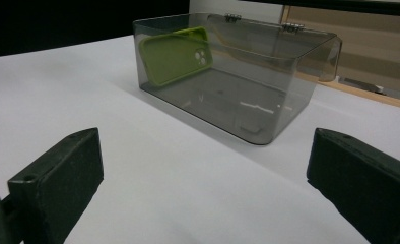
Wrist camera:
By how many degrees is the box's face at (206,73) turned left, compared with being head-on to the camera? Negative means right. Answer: 38
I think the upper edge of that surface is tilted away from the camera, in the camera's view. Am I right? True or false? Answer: false
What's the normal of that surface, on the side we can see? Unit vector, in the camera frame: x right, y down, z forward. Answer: [-0.61, 0.41, -0.68]
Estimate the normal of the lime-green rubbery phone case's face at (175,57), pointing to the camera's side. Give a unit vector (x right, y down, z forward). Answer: [-0.63, 0.41, -0.66]
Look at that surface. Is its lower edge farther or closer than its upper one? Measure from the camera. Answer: farther
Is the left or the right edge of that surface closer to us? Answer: right
